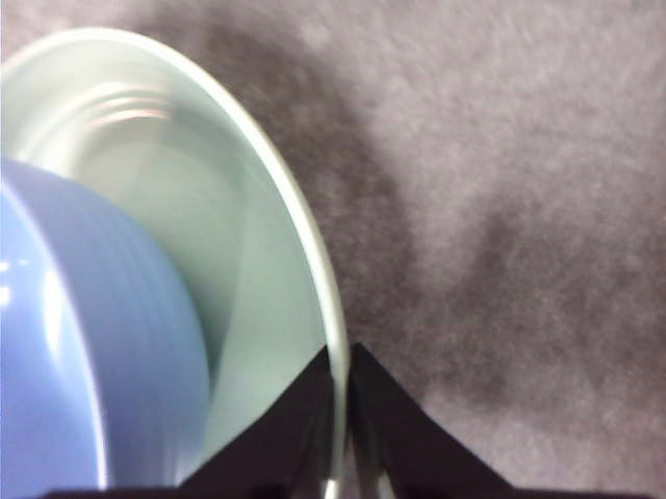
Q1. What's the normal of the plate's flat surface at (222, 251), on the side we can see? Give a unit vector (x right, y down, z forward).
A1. [-0.41, 0.07, -0.91]

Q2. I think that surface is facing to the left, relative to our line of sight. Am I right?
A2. Yes.

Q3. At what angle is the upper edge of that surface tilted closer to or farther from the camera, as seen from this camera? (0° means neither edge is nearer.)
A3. Closer by 5°.

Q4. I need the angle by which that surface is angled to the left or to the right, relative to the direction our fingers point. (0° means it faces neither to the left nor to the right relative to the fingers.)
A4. Left by 24°.

